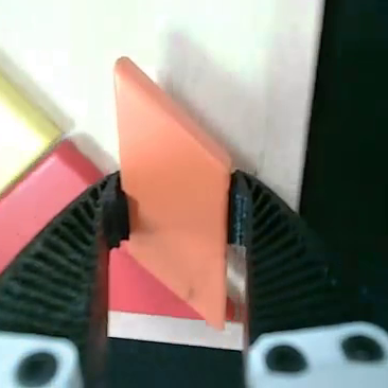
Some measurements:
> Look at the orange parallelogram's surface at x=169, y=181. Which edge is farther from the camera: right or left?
left
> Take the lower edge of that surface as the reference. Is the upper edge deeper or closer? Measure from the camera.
closer
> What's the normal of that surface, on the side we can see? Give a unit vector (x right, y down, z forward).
x=-0.17, y=0.54, z=-0.82
